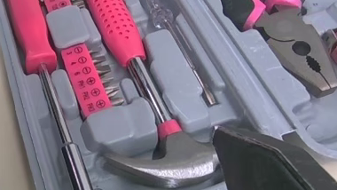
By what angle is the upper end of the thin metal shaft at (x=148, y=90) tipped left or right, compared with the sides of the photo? left by 30 degrees
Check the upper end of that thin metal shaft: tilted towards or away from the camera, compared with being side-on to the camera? away
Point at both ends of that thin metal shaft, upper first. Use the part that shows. (x=130, y=59) and (x=166, y=121)
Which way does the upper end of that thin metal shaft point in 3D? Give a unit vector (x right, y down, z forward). [-0.46, -0.77, 0.44]
